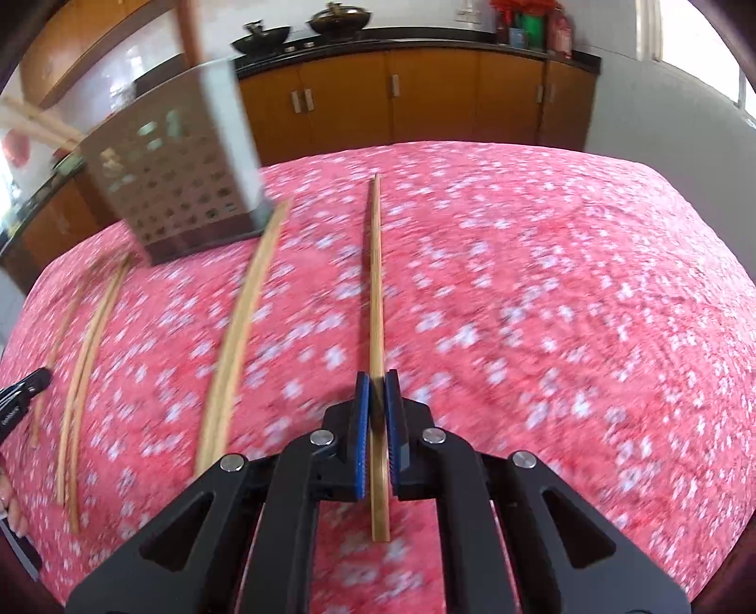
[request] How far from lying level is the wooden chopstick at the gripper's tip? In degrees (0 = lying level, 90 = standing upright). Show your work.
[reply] Ends: upper (374, 174); lower (379, 542)
Axis, lower to upper (right, down, forward): (-0.01, -0.78, 0.62)
Up: (-0.08, -0.62, -0.78)
Result: 0 deg
